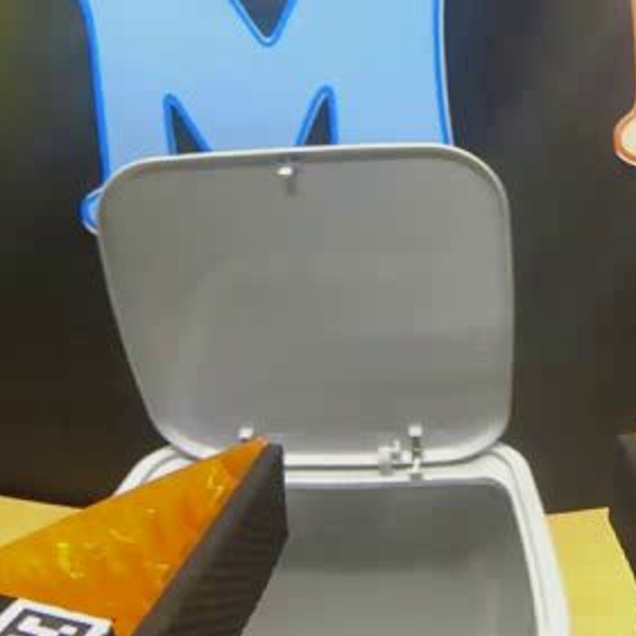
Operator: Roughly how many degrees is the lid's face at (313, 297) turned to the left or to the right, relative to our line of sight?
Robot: 4 deg left
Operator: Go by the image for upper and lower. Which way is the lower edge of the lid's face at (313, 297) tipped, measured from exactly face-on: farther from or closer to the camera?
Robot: farther
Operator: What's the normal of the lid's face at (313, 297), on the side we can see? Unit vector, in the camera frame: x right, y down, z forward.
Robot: (-0.06, 0.50, -0.87)
